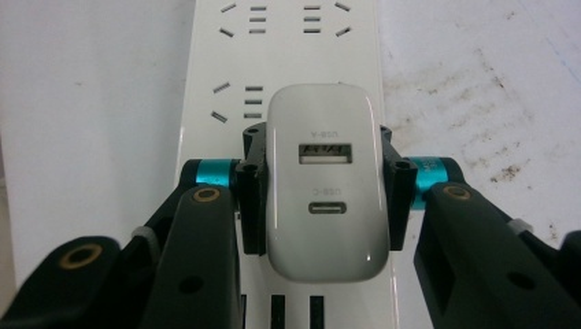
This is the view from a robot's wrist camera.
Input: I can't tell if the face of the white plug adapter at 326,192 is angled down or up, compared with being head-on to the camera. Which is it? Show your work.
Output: Normal (right, down, forward): [-0.04, -0.29, -0.96]
Result: Up.
